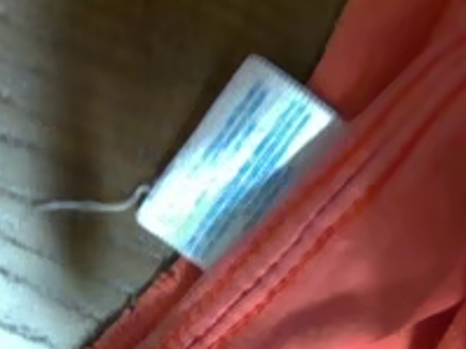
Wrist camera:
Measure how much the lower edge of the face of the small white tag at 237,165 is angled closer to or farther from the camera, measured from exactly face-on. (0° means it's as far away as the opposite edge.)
8 degrees farther from the camera
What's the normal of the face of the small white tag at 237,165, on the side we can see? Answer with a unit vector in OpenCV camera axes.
x=0.02, y=0.14, z=-0.99
